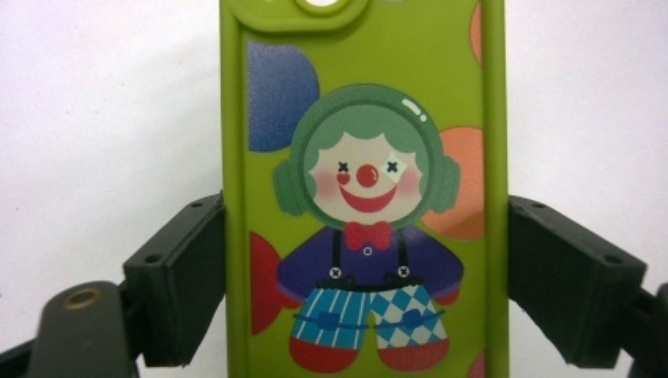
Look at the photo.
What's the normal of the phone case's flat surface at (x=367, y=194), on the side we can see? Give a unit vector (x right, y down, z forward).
x=0.01, y=0.02, z=-1.00
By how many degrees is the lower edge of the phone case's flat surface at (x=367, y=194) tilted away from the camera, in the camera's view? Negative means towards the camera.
2
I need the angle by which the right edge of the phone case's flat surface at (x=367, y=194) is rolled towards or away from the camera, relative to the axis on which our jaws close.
0°
